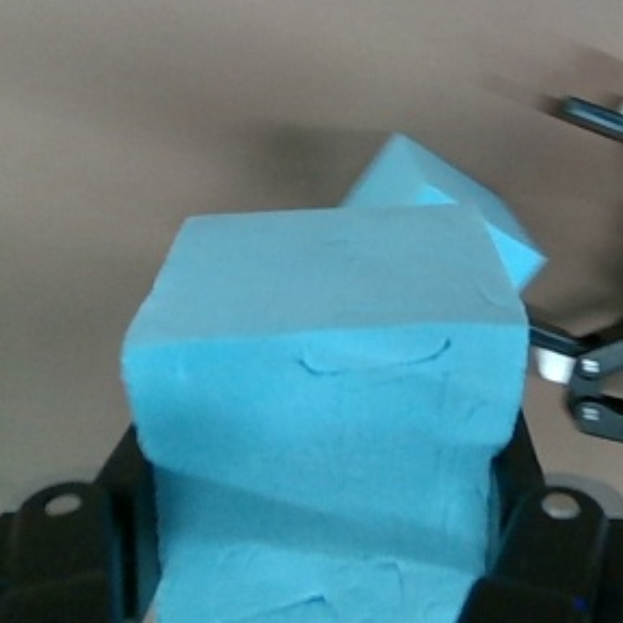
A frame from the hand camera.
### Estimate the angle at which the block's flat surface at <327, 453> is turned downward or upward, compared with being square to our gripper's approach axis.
9° downward

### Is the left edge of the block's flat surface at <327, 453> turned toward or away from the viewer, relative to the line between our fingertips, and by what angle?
4° toward the viewer

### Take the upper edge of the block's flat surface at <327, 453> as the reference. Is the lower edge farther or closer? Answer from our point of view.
farther

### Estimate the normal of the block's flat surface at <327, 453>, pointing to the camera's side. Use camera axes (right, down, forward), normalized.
(-0.02, 0.46, -0.89)

